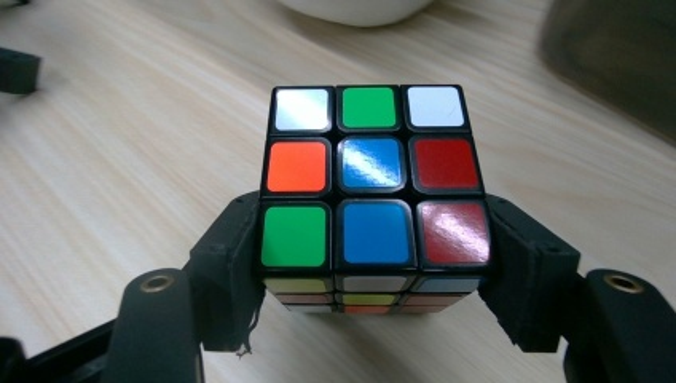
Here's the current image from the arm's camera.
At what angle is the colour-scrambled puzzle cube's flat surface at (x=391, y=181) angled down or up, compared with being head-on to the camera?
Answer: 28° up
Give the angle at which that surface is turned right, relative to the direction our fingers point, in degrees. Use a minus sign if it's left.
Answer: -4
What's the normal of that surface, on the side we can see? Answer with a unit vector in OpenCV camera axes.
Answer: x=-0.04, y=-0.44, z=-0.90
